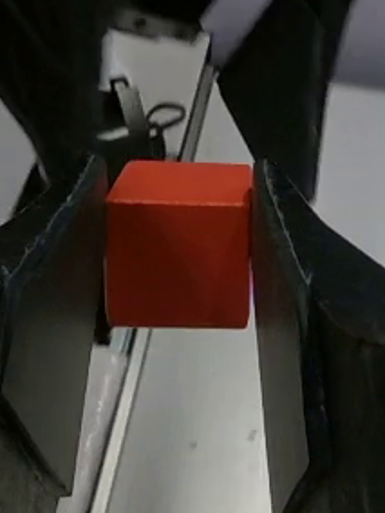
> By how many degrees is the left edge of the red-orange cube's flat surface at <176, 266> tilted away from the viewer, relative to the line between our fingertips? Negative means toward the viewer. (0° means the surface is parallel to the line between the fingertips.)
0
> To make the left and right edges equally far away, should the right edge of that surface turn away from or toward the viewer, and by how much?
Turn it 3° away from the viewer.
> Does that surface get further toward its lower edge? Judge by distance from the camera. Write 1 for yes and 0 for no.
1
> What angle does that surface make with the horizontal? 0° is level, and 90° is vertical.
66°.
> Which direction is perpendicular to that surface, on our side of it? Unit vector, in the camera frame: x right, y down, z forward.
x=-0.02, y=0.48, z=-0.88
